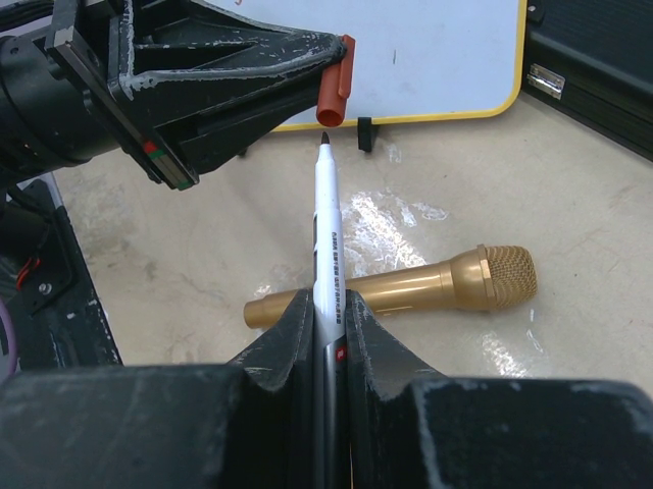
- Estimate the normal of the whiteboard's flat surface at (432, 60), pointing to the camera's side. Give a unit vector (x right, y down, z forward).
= (-0.34, 0.48, -0.81)
